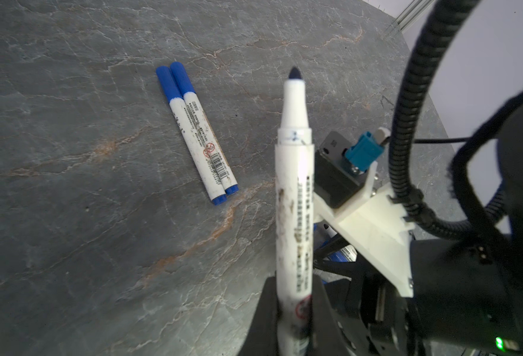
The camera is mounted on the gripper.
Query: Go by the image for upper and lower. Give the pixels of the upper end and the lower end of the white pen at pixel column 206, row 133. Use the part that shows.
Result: column 174, row 62 and column 234, row 192
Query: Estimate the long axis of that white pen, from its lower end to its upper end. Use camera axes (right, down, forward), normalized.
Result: x=-0.45, y=-0.88, z=0.13
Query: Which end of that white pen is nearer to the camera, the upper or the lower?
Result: Lower
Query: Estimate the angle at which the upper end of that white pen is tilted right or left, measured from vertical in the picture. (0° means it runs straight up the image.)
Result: 25° left
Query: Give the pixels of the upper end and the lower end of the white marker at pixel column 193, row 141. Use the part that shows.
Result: column 160, row 66 and column 220, row 203
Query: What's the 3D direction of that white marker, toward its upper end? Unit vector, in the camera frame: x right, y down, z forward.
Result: x=-0.44, y=-0.89, z=0.14
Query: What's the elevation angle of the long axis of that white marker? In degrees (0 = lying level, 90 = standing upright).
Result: 1°
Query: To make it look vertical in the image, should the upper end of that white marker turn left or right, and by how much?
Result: Turn it 24° right
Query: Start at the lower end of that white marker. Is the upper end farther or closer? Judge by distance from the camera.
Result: Farther
